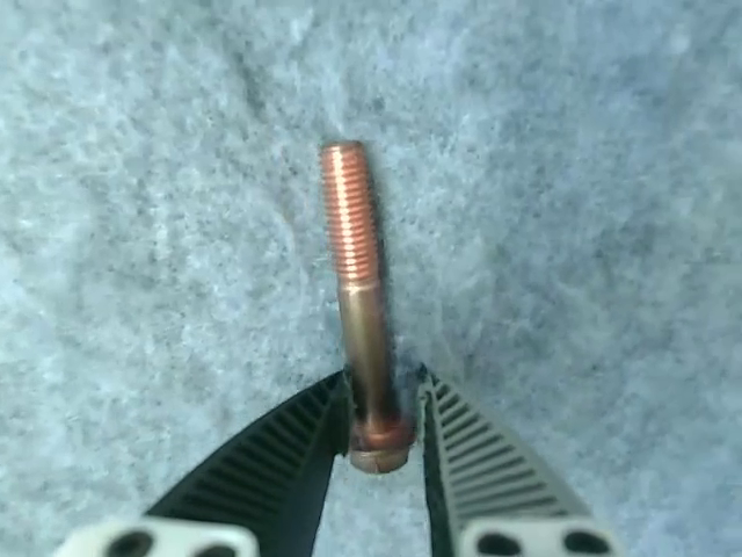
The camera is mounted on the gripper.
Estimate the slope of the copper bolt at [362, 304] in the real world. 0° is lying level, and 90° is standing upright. 9 deg.
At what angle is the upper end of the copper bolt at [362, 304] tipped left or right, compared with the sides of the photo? Left by 8 deg.
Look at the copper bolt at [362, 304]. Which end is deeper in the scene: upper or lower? Lower.
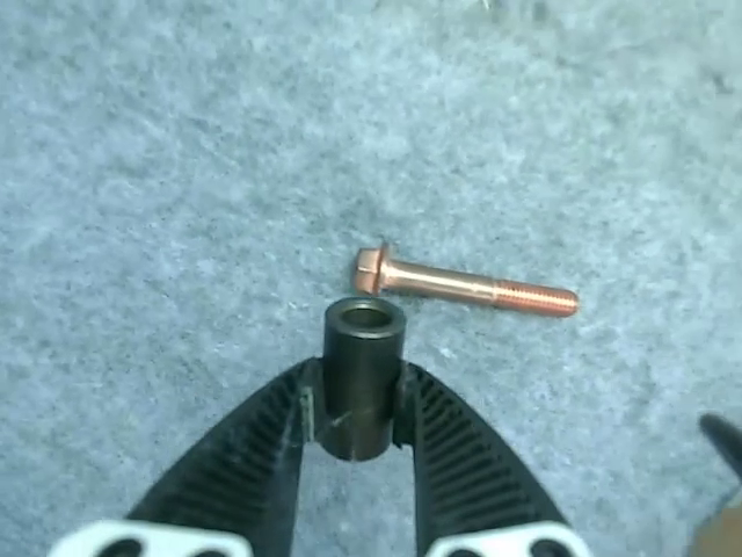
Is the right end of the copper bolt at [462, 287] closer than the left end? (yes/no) No.
